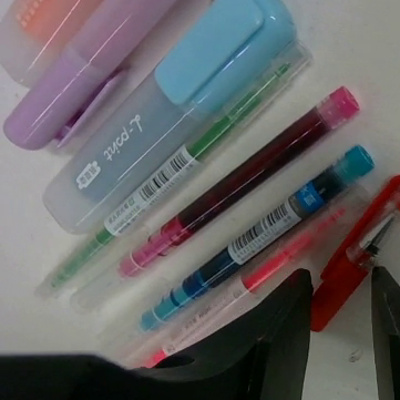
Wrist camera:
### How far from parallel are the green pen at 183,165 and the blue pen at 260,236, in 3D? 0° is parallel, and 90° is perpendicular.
1 degree

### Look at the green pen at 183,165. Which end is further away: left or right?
The left end

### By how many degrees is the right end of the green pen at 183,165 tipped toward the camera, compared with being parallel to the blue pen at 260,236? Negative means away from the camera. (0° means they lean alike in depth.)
1

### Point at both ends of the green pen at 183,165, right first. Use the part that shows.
308,53 and 40,294

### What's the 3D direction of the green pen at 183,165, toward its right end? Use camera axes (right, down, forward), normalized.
x=0.63, y=-0.56, z=-0.54

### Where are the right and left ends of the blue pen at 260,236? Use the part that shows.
368,153 and 139,329

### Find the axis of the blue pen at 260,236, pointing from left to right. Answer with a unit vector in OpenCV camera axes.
x=0.63, y=-0.57, z=-0.53

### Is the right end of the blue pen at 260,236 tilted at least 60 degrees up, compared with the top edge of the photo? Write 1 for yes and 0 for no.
0

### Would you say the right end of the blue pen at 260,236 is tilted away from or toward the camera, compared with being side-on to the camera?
Toward

